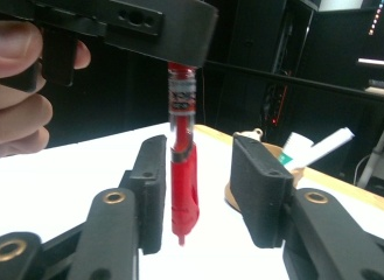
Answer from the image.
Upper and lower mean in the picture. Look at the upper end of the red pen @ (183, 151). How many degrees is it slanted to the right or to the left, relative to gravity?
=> 10 degrees to the left.
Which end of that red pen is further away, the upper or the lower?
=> The lower end.
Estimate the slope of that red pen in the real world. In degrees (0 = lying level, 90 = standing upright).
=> 80 degrees.
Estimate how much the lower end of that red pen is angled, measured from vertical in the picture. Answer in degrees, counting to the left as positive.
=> -2
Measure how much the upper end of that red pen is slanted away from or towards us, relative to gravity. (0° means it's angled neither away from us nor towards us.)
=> 2 degrees away from us.
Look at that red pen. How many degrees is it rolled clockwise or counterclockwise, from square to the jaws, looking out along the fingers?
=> 3 degrees counterclockwise.
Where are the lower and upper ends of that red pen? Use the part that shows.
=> (186, 244) and (180, 61)
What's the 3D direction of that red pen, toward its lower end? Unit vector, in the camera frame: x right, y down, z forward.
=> (0.02, 0.94, 0.34)
